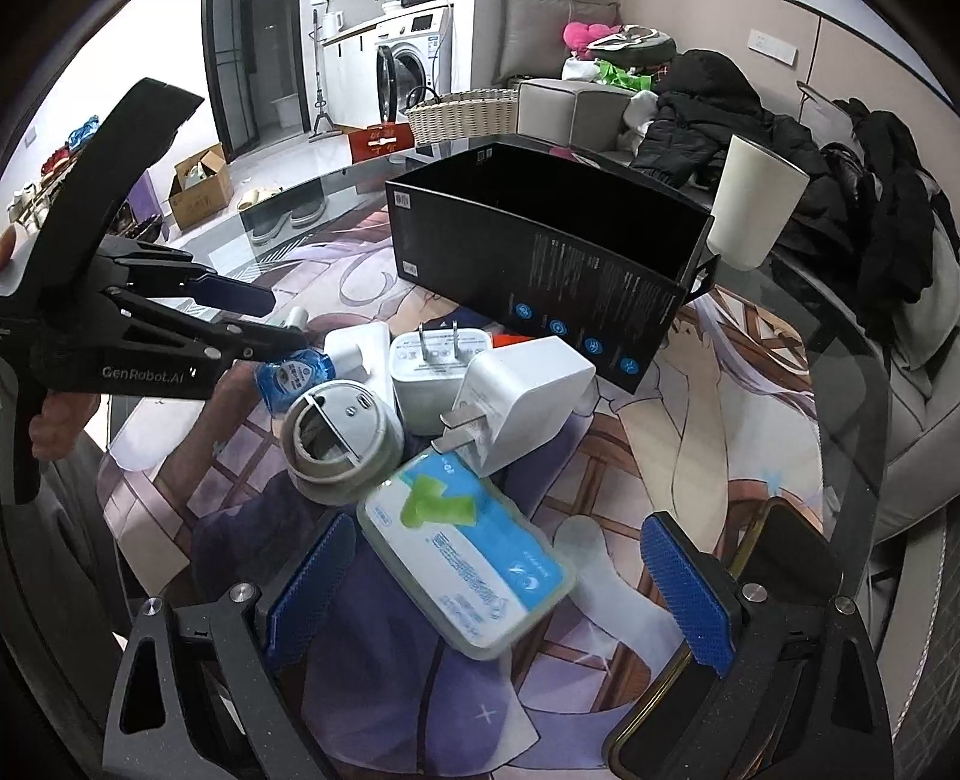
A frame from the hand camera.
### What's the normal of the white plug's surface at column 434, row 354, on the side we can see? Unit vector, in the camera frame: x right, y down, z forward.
x=0.00, y=-0.59, z=-0.81

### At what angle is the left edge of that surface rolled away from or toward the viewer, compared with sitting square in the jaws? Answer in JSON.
{"direction": "toward", "degrees": 2}

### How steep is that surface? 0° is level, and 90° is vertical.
1 degree

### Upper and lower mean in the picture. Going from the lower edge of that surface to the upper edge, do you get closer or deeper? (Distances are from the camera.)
Deeper

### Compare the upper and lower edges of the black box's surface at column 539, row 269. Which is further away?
The lower edge

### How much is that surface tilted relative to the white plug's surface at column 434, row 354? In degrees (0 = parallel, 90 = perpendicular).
89 degrees

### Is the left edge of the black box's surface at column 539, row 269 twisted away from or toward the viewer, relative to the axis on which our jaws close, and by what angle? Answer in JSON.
{"direction": "away", "degrees": 34}

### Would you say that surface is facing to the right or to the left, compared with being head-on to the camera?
Left

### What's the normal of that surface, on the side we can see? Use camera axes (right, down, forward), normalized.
x=-0.59, y=0.64, z=-0.49

